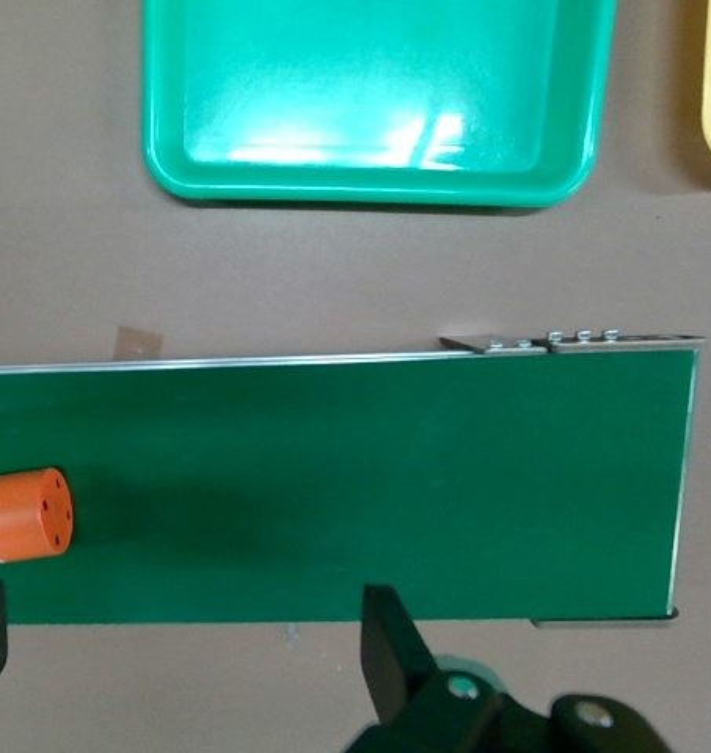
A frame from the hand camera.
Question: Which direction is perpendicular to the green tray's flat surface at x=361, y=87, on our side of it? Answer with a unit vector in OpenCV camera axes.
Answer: (0.15, 0.17, -0.97)

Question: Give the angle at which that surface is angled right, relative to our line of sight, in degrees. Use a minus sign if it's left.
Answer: 9

